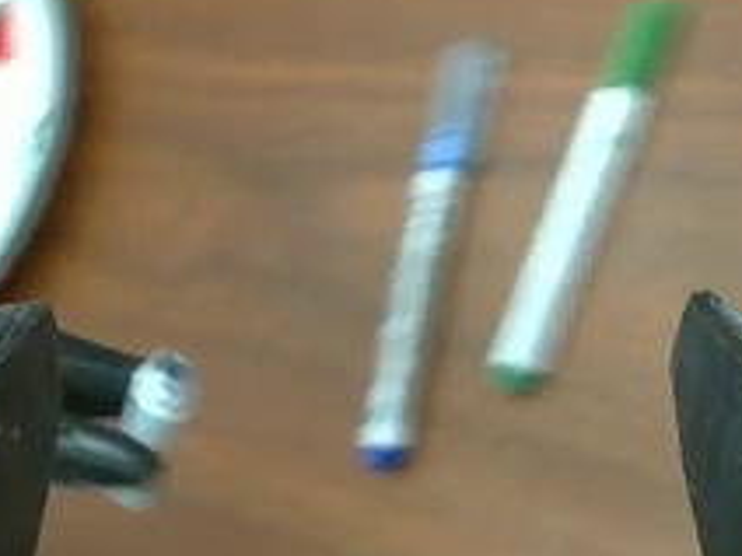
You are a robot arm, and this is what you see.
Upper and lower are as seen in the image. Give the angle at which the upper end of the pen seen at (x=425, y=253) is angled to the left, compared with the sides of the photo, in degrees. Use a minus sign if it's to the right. -13
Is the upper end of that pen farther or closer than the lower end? farther
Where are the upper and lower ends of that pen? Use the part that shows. (x=474, y=41) and (x=375, y=468)
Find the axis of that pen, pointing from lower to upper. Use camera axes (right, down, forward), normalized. (0.23, -0.96, 0.15)
